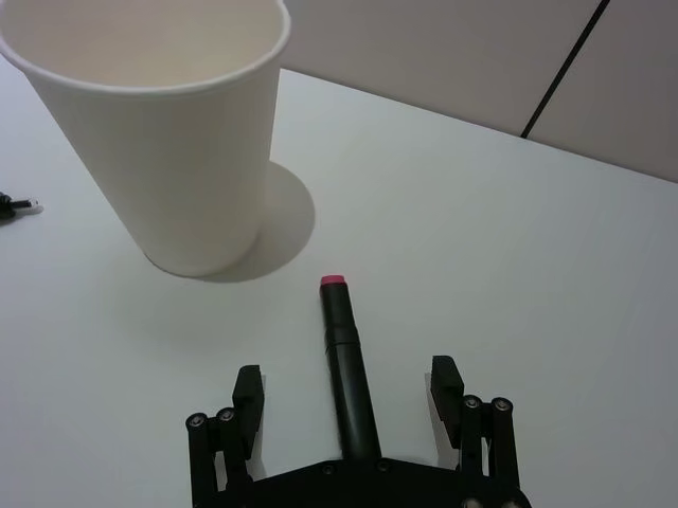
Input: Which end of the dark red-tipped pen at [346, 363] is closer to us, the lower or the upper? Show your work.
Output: Ends: upper [331, 274]; lower [361, 461]
Axis, lower to upper (right, down, forward): (-0.14, -0.82, 0.56)
Result: Lower.
